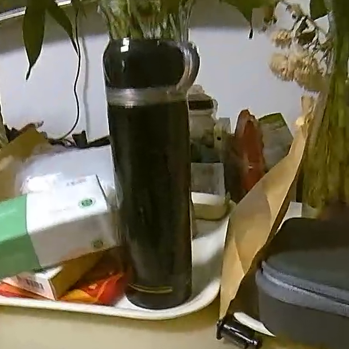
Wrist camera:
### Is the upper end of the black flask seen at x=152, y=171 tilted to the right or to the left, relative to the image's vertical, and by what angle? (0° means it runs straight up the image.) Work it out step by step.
Ends: upper x=139, y=35; lower x=161, y=309
Result: 5° left

